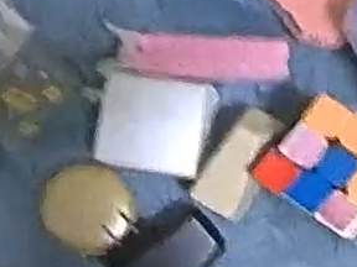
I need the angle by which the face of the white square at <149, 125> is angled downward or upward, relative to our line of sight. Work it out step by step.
Normal (right, down, forward): [-0.25, -0.13, -0.96]
Result: upward by 8 degrees
